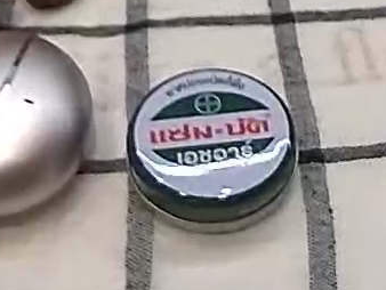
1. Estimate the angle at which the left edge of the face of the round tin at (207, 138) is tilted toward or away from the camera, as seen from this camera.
2° away from the camera.
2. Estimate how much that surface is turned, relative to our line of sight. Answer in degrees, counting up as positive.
33
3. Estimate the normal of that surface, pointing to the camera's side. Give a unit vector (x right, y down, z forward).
(-0.05, -0.54, -0.84)
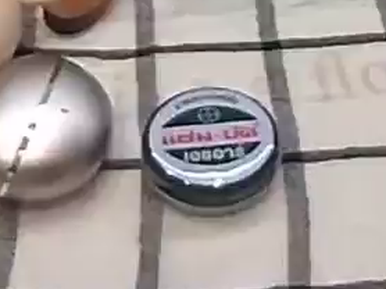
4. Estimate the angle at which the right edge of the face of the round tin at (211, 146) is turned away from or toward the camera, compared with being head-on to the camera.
0°.
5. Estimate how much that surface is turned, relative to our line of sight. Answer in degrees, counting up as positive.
35
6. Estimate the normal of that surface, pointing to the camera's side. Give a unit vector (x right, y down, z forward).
(-0.01, -0.58, -0.82)
